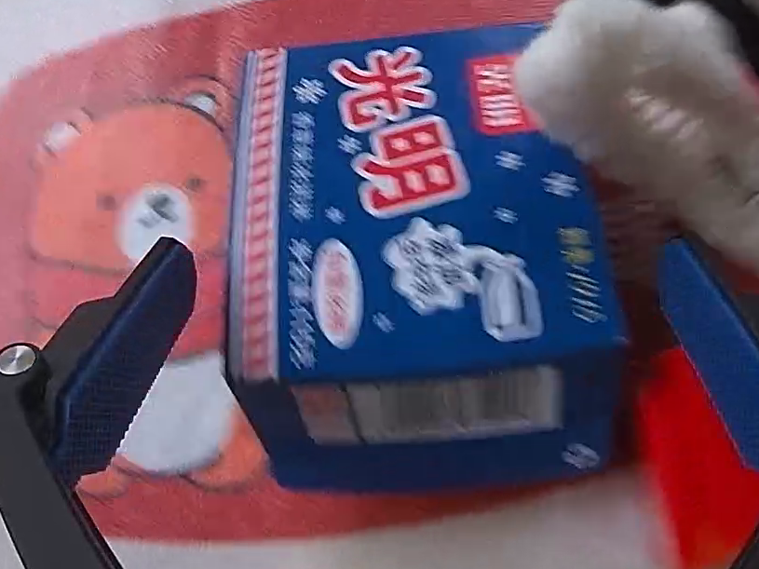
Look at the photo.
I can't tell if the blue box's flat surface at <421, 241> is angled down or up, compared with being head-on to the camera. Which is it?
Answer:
Up
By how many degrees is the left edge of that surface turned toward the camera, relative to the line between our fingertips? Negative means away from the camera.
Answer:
-5
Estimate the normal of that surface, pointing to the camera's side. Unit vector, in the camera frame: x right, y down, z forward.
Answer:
[-0.13, -0.28, -0.95]
